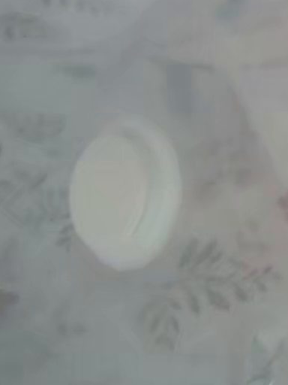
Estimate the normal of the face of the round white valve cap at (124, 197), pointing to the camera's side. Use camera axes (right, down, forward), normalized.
(-0.62, -0.28, -0.73)
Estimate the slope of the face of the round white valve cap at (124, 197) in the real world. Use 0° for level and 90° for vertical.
5 deg.
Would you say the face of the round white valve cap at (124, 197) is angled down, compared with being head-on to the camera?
Nope.
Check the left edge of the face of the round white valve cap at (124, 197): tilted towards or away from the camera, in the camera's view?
Away from the camera.
